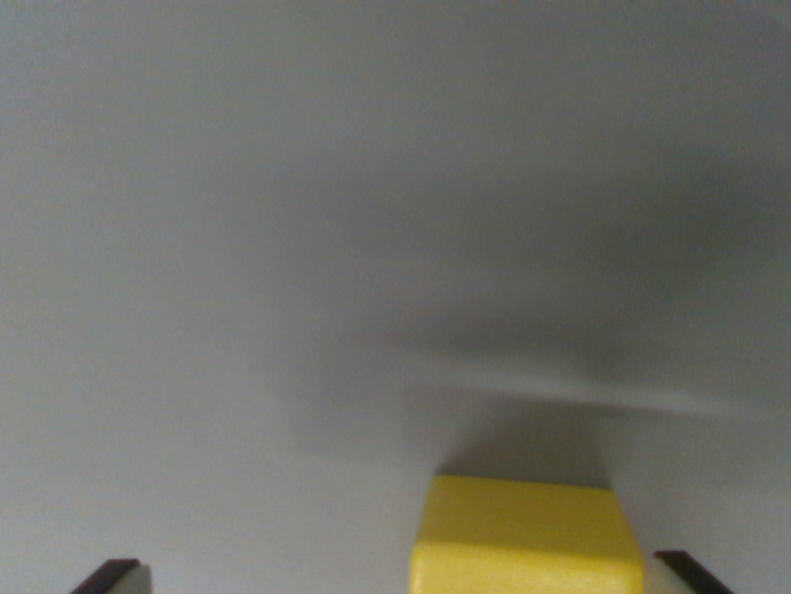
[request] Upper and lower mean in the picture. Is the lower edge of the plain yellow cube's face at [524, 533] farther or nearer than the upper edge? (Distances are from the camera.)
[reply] Nearer.
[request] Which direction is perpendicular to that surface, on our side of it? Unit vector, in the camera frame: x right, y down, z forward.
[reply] x=0.04, y=-1.00, z=-0.08
